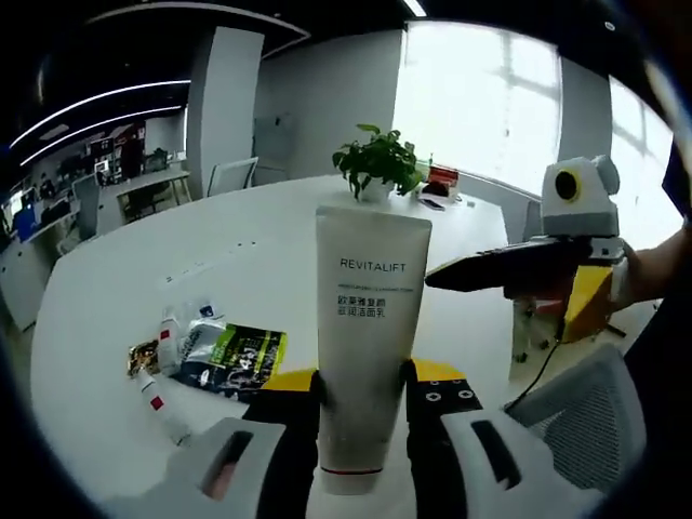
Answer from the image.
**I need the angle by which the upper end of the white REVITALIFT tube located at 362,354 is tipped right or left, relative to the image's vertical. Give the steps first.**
Ends: upper 371,208; lower 347,494
Result: right by 5 degrees

